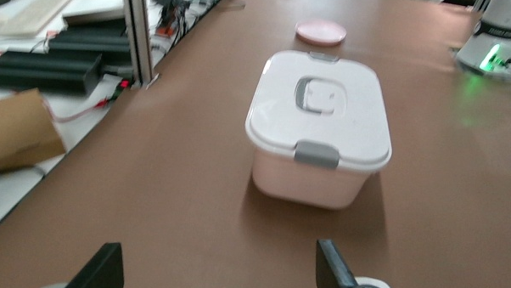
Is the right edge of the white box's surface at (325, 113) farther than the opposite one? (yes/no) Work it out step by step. Normal (right, down, forward): [0.10, -0.74, -0.67]
Result: yes
